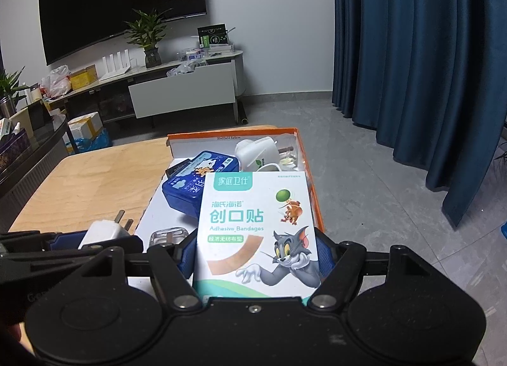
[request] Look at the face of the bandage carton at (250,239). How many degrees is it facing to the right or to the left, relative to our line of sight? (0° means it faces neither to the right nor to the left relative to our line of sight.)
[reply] to the left by 1 degree
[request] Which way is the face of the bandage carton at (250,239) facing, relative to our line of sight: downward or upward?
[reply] upward
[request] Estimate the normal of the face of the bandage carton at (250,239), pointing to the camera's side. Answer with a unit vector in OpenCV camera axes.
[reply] (-0.01, -0.62, -0.79)
